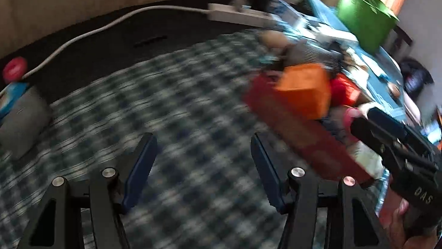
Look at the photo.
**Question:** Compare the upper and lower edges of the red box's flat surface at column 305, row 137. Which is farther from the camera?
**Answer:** The lower edge.

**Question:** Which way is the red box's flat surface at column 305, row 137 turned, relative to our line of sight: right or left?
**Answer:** Left.

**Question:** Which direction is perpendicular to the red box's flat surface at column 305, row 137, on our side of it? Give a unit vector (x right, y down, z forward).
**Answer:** x=-0.68, y=0.54, z=-0.50

